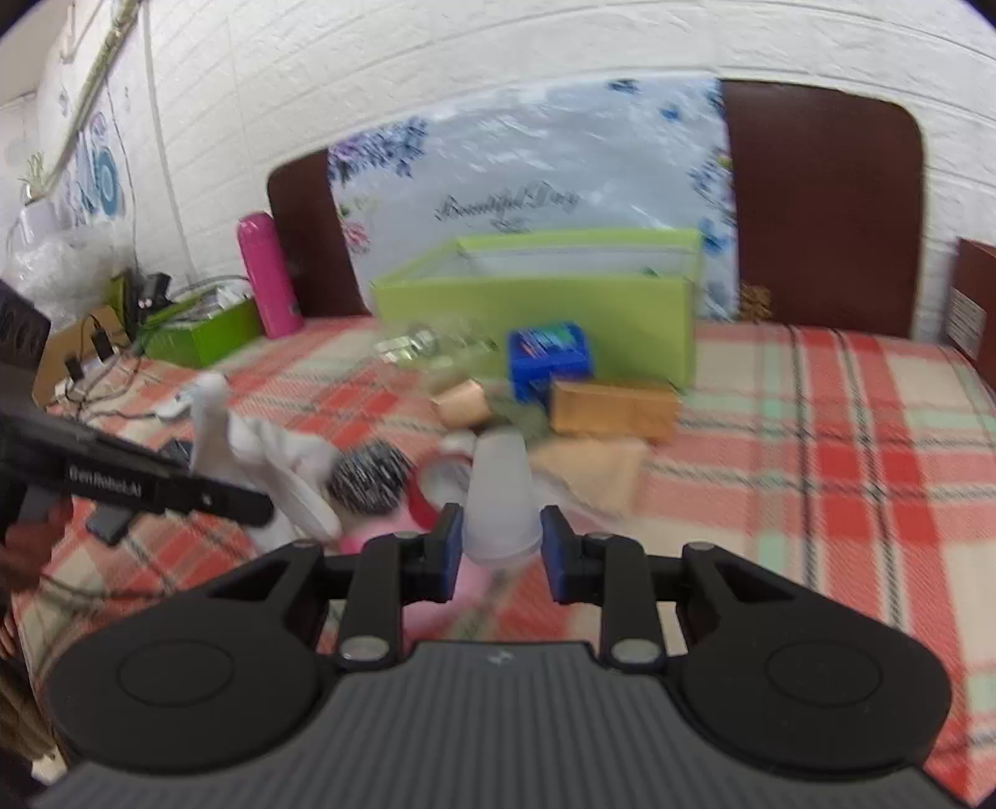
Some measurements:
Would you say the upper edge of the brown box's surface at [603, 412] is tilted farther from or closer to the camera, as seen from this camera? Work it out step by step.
Normal (right, down, forward): [-0.09, 0.19, -0.98]
Result: closer

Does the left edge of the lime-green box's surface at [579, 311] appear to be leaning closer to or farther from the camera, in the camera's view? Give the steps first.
Normal (right, down, forward): [-0.44, 0.55, -0.71]
Result: farther

